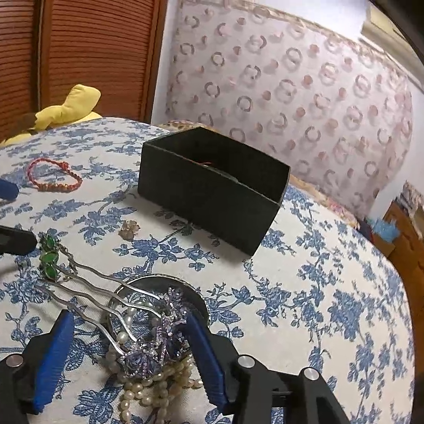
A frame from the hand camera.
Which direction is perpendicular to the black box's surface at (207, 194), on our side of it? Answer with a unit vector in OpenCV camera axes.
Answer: x=-0.40, y=0.43, z=-0.81
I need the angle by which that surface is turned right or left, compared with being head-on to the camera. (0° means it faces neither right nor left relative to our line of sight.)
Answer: 26° left
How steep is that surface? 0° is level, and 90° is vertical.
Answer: 88°
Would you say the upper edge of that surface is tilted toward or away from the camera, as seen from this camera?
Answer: toward
